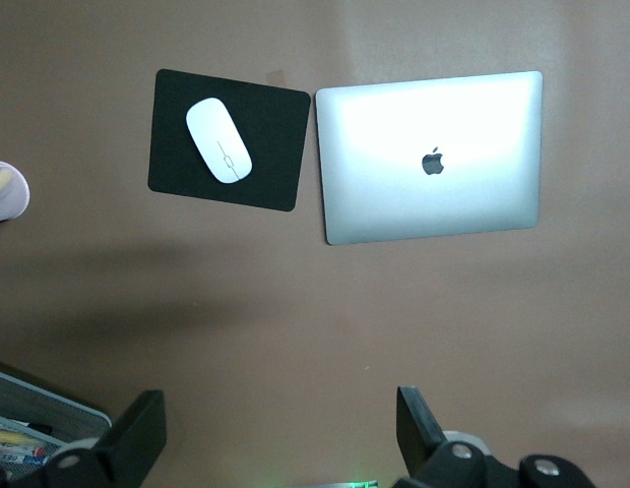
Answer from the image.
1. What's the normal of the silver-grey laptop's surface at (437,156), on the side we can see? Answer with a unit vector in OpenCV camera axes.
(0.04, 0.20, -0.98)
